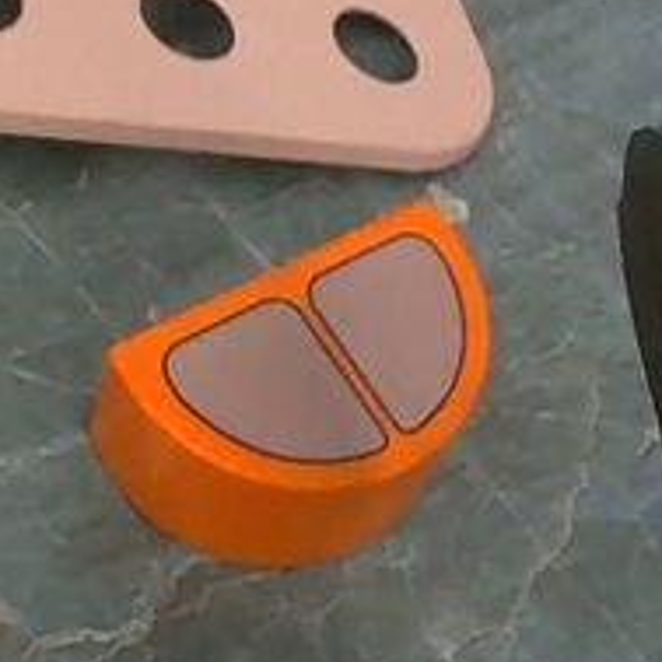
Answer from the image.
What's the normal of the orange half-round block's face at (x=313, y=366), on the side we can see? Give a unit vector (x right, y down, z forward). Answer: (0.22, -0.46, -0.86)
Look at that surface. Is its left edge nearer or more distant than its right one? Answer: nearer
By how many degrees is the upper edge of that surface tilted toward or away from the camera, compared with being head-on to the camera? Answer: away by 27 degrees
